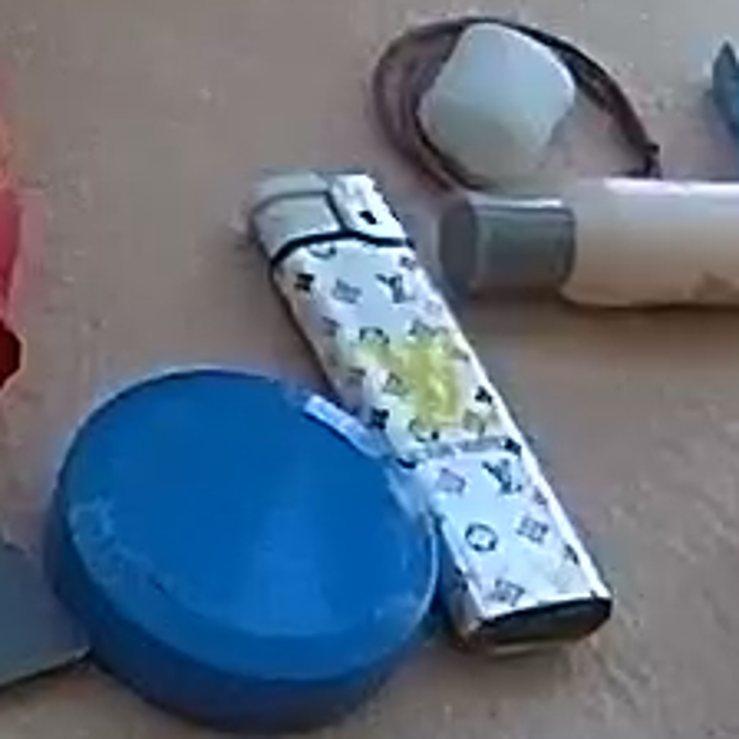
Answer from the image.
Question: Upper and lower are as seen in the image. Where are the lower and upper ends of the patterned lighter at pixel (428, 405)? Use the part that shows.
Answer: (557, 647) and (291, 167)

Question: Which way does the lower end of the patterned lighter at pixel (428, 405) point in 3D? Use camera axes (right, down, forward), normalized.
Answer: [0.40, 0.73, -0.55]

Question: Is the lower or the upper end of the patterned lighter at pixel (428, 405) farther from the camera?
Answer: Upper

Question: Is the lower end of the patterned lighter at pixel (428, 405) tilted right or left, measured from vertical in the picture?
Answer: Right

